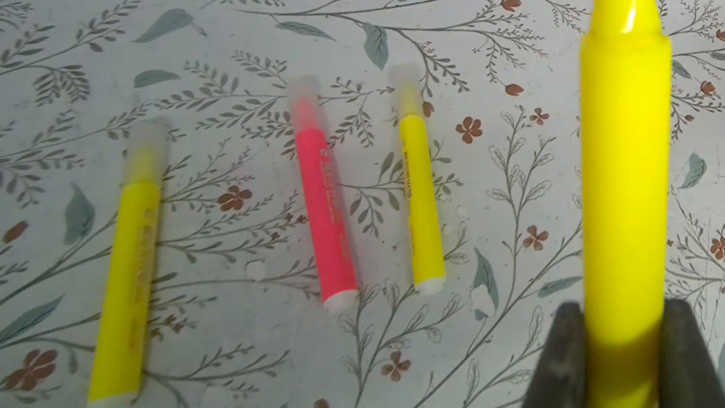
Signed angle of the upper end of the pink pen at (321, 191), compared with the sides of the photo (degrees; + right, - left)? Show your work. Ends: upper (298, 77); lower (344, 310)
Result: -11
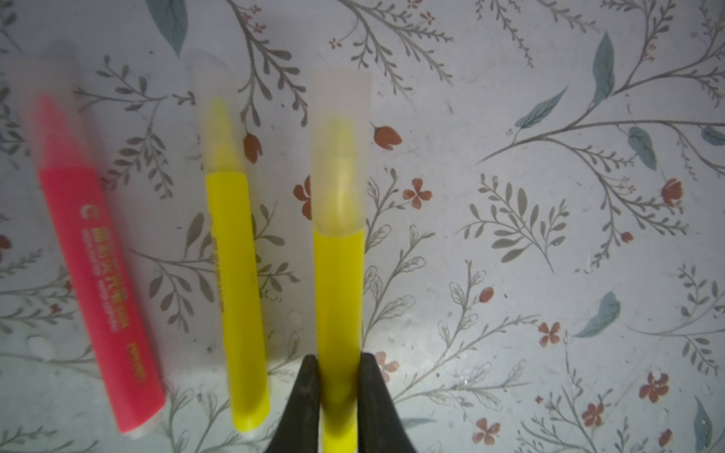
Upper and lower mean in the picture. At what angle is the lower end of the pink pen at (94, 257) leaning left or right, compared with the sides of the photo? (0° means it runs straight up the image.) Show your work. Ends: lower (146, 432); upper (37, 59)
Result: 16° right
